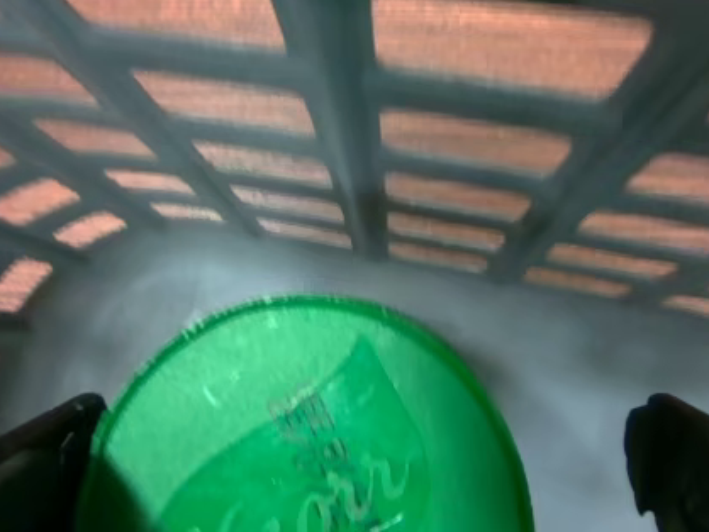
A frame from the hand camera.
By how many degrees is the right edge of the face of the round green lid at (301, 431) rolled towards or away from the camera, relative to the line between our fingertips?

towards by 2°

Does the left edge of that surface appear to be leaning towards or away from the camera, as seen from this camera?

away

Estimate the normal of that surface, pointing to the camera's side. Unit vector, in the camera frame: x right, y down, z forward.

x=-0.07, y=-0.19, z=-0.98

